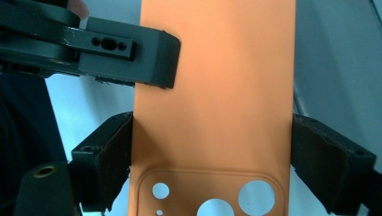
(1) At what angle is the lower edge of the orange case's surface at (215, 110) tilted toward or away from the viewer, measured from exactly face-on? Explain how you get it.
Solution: Normal (right, down, forward): (0.00, 0.01, -1.00)
Result: 1 degree away
